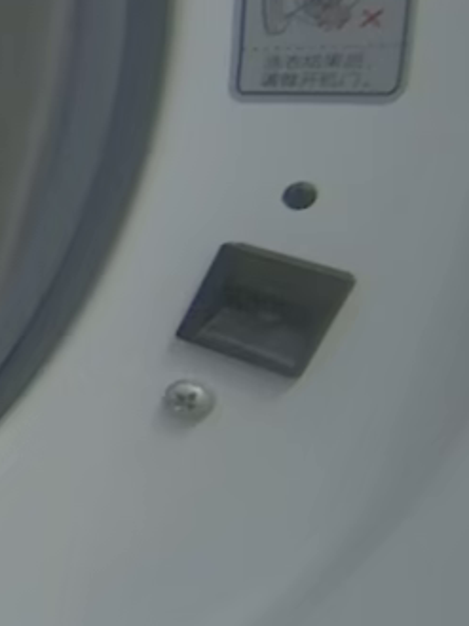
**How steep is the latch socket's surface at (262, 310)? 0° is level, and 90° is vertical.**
89°

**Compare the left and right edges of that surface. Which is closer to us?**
The right edge

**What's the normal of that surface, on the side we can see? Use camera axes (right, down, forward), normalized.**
(-0.23, 0.14, -0.96)

